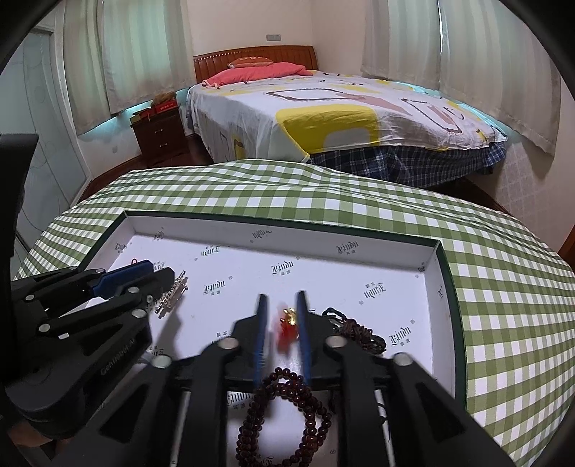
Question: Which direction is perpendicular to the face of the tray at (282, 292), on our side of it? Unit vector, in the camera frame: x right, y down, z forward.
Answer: [-0.06, -0.72, -0.69]

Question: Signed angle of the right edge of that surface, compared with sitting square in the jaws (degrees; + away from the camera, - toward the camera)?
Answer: -5

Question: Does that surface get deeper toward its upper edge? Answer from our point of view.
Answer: yes

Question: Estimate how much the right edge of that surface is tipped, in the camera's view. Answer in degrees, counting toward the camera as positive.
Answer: 5

